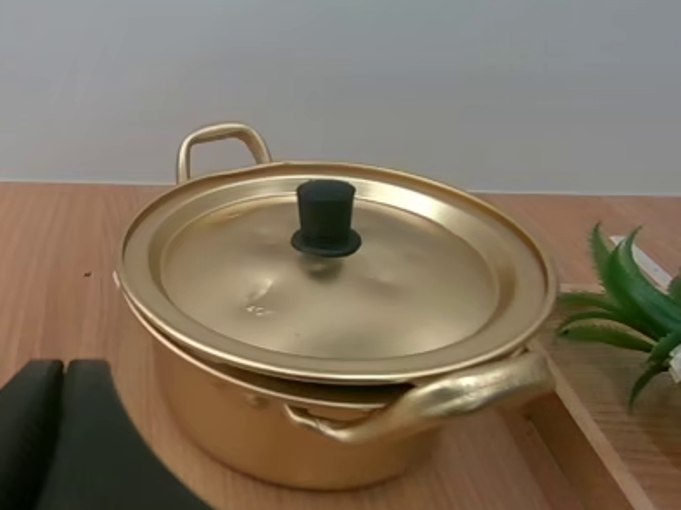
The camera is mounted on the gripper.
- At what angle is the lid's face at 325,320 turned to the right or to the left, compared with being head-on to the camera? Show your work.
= Normal (right, down, forward): [0.07, -0.84, -0.53]
Result: To the right by 7 deg
